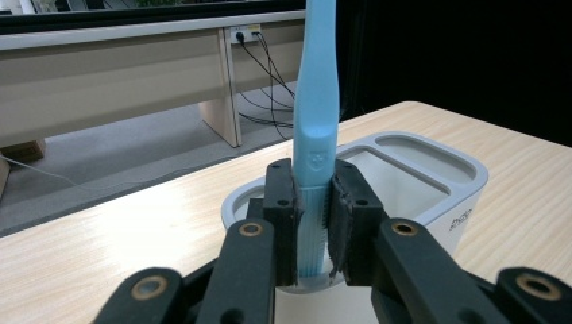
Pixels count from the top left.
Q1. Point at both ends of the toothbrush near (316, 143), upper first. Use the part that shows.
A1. (319, 0) and (312, 278)

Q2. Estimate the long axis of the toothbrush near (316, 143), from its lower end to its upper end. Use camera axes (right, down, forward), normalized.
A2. [-0.01, -0.94, -0.33]

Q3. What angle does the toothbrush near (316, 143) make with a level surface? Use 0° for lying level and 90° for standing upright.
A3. 78 degrees

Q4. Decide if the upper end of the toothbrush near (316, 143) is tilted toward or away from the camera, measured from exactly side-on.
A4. toward

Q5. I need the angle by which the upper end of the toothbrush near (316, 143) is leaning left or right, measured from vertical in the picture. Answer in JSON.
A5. {"direction": "right", "degrees": 2}

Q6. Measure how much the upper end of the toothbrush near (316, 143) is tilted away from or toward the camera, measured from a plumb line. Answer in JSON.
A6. {"direction": "away", "degrees": 12}

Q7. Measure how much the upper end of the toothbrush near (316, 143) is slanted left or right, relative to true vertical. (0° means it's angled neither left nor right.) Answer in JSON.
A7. {"direction": "none", "degrees": 0}

